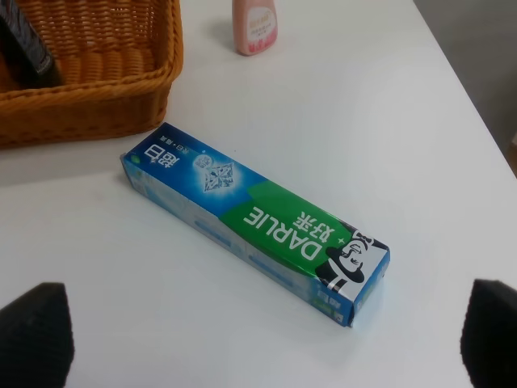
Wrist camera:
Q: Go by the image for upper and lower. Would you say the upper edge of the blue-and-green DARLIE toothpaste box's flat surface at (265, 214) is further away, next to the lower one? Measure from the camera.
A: yes
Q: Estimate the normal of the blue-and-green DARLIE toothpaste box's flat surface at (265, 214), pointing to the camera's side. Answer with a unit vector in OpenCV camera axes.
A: (-0.05, -0.59, -0.81)
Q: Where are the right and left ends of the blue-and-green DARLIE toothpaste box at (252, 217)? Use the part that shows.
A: (370, 295) and (133, 139)
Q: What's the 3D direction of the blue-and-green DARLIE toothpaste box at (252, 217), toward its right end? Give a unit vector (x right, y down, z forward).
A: (0.78, 0.49, -0.40)
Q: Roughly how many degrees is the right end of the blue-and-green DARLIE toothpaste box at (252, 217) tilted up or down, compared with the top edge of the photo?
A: 33 degrees down
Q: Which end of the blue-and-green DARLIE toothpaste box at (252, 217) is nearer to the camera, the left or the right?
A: right
